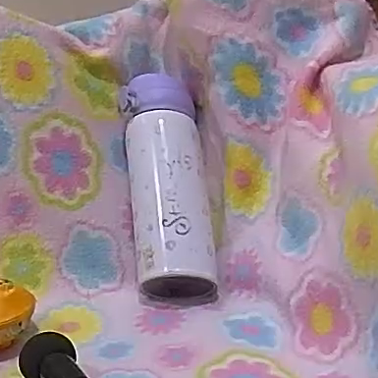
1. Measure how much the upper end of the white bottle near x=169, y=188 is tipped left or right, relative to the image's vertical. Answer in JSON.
{"direction": "left", "degrees": 6}
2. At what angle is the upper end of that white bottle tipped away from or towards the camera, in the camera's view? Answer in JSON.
{"direction": "away", "degrees": 29}
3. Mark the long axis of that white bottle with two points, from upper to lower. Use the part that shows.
x=155, y=73 and x=178, y=304
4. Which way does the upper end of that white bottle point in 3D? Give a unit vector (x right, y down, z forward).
[-0.06, -0.88, 0.47]
